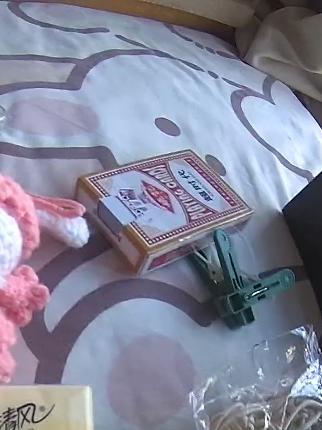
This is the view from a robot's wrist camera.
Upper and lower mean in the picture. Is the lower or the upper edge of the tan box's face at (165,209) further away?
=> The upper edge
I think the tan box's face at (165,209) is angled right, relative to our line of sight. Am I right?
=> Yes
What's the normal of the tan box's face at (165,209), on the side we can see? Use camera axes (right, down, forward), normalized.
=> [0.31, -0.68, -0.66]
